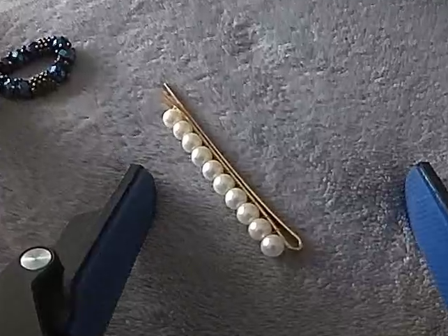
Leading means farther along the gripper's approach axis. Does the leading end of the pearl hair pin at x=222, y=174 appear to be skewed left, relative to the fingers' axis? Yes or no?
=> yes
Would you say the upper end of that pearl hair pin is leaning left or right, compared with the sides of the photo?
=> left
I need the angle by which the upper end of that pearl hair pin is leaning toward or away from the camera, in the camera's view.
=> 28° away
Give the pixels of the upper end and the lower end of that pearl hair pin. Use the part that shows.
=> x=156, y=89 and x=291, y=257
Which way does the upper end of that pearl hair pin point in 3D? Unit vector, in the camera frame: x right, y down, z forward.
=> x=-0.56, y=-0.70, z=0.45
